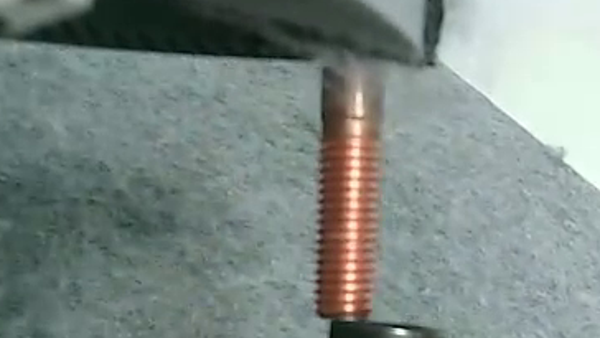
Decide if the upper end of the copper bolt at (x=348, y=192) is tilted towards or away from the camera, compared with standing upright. Away
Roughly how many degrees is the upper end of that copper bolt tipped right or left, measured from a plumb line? Left by 27°
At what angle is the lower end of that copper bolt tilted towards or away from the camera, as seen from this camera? Towards by 1°
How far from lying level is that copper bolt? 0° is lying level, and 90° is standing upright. 51°
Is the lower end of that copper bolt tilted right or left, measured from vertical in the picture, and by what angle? Left by 3°
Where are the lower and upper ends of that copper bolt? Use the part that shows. (x=343, y=317) and (x=354, y=61)
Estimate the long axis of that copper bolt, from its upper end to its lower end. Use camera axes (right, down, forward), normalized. [-0.05, 1.00, -0.04]
